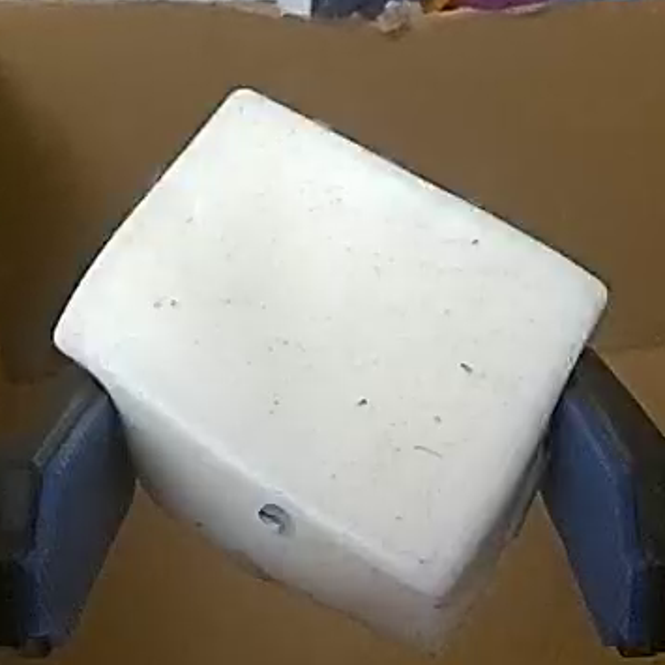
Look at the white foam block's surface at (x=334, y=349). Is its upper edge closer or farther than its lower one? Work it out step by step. Normal (right, down, forward): (-0.02, -0.41, -0.91)
Result: farther
